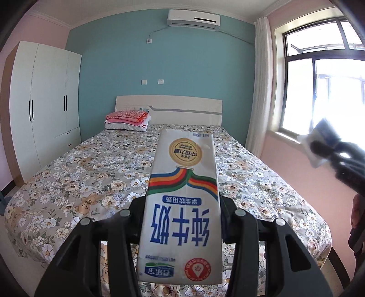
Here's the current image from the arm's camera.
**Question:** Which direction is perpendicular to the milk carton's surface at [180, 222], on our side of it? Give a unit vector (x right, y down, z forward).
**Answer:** [0.11, -0.67, -0.74]

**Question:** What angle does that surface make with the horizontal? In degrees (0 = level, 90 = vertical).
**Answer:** 28 degrees

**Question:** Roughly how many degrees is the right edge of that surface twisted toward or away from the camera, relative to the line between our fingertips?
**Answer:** 6 degrees away from the camera

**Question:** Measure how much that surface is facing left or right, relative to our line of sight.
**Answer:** 6 degrees right

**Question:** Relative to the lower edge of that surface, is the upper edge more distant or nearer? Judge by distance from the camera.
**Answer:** more distant

